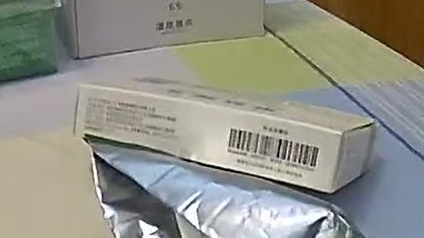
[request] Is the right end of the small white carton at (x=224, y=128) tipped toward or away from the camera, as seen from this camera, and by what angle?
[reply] Toward by 20 degrees.
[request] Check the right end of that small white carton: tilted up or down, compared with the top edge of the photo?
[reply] Down.
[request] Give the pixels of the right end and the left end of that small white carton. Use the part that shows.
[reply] (x=370, y=162) and (x=76, y=102)
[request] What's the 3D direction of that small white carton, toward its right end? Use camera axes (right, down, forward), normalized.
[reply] x=0.92, y=0.19, z=-0.34
